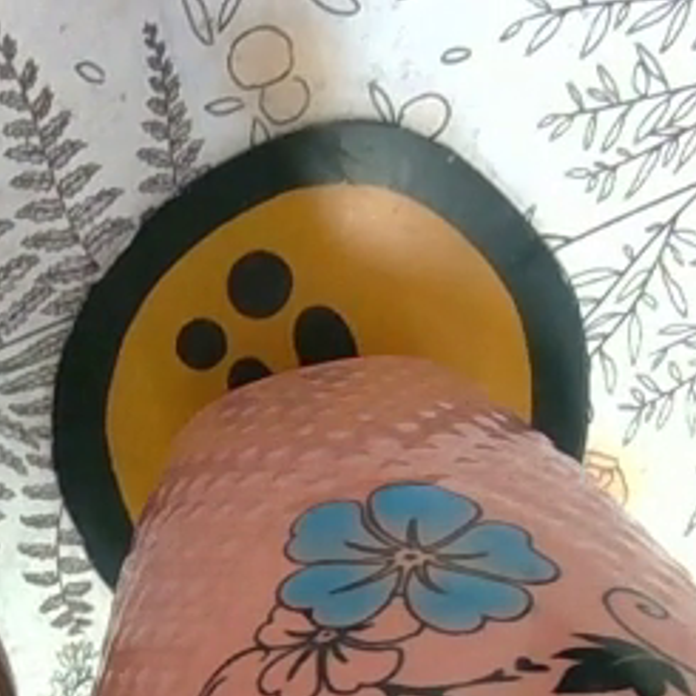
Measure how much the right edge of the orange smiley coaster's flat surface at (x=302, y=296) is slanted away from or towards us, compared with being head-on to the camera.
Away from us by 5 degrees.

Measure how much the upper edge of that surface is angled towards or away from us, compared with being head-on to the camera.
Towards us by 12 degrees.

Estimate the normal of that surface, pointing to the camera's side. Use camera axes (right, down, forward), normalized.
x=0.11, y=0.24, z=-0.96

